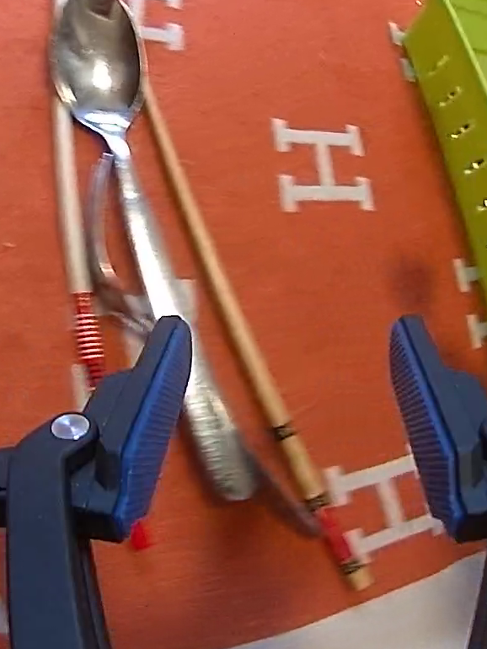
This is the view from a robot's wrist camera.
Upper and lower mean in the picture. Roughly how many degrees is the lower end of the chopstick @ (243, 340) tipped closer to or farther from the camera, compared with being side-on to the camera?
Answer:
1° closer
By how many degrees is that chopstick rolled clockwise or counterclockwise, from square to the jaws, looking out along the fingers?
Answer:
27° CCW
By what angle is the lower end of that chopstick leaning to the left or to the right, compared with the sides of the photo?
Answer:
24° right
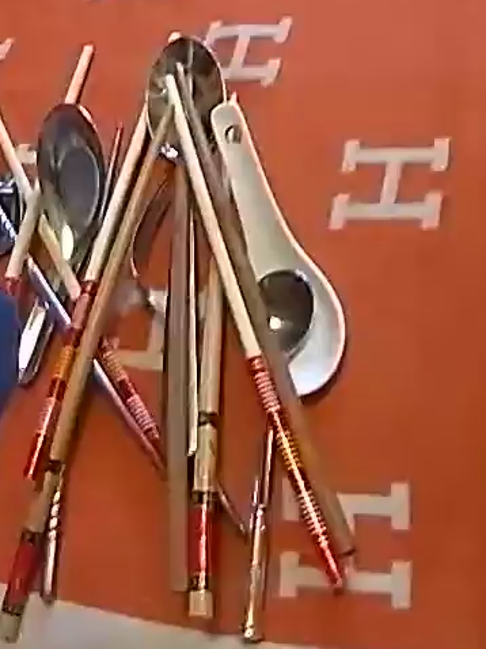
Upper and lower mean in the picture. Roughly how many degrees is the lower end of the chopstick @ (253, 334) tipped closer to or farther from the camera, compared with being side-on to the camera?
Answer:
28° closer
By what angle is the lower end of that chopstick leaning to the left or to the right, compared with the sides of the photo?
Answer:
20° right
